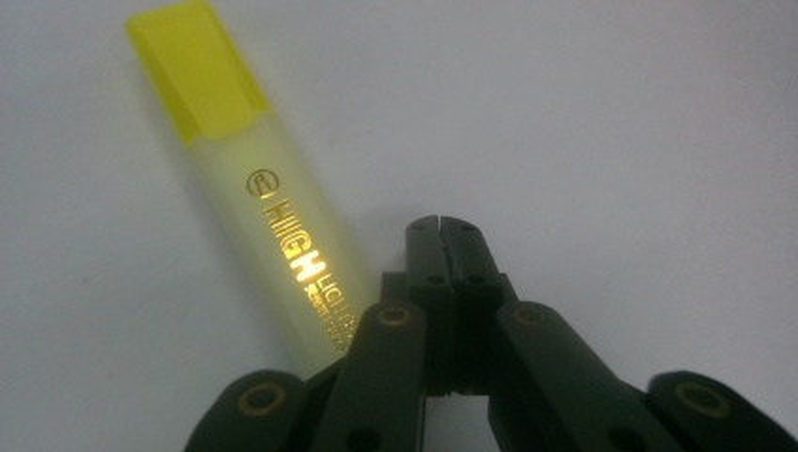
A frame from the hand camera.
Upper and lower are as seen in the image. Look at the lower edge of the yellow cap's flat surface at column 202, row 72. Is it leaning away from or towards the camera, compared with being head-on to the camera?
Towards.
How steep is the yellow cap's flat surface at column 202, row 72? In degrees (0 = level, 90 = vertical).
12°.
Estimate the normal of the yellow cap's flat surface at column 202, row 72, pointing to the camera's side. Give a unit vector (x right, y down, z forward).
x=0.29, y=-0.11, z=-0.95
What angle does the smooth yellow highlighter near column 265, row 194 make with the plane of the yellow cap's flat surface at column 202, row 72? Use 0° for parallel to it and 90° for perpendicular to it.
7°.
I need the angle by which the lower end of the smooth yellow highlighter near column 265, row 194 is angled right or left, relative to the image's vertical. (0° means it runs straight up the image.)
28° right.
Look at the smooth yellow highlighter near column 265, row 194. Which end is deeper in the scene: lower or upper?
Upper.
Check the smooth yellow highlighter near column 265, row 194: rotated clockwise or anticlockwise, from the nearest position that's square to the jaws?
Anticlockwise.
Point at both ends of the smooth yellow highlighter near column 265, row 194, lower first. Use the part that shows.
column 350, row 351 and column 163, row 6
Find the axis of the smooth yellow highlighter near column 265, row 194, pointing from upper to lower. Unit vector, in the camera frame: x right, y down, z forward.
x=0.49, y=0.87, z=-0.08
